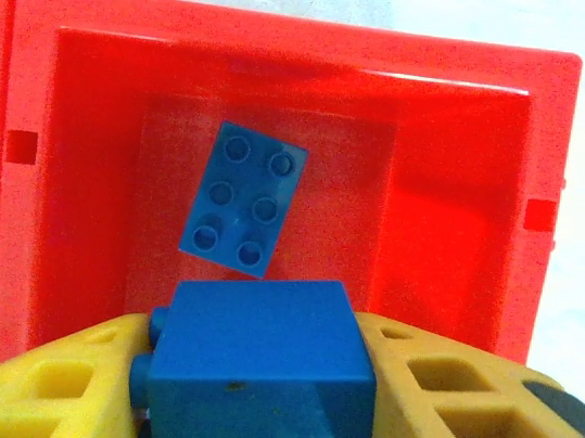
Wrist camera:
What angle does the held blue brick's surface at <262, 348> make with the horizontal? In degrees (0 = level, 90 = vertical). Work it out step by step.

Normal (right, down, forward): x=0.06, y=-0.91, z=-0.41
Up: x=0.12, y=0.14, z=-0.98
Result: 73 deg

